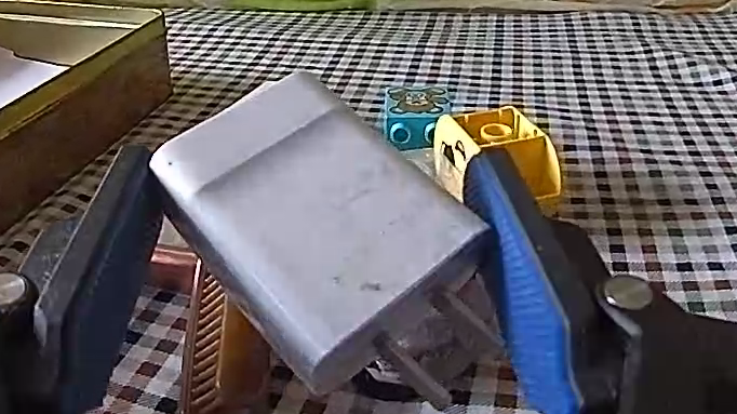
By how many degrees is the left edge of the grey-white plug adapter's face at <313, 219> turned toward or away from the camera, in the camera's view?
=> 0 degrees.
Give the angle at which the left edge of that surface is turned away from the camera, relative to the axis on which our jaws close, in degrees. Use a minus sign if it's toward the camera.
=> 0
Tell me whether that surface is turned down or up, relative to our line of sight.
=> Up.
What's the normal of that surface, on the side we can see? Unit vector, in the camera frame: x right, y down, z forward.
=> [0.06, -0.54, -0.84]
